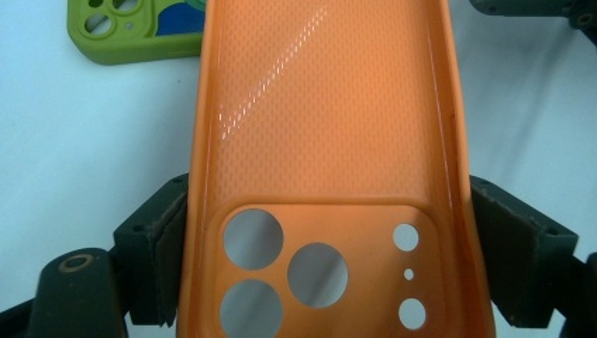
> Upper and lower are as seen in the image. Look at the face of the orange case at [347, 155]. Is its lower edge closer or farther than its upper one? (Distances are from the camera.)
closer
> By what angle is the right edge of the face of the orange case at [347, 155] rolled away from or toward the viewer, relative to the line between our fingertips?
2 degrees away
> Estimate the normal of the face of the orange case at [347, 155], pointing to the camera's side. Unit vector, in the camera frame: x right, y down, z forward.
(0.04, -0.22, -0.97)
